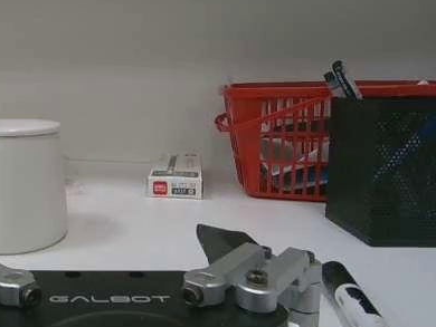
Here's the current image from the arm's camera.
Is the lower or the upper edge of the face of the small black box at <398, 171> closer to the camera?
upper
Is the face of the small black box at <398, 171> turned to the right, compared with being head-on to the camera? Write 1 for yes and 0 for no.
1
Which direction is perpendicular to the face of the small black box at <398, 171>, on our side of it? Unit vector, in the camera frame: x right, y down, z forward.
[0.17, 0.20, -0.96]
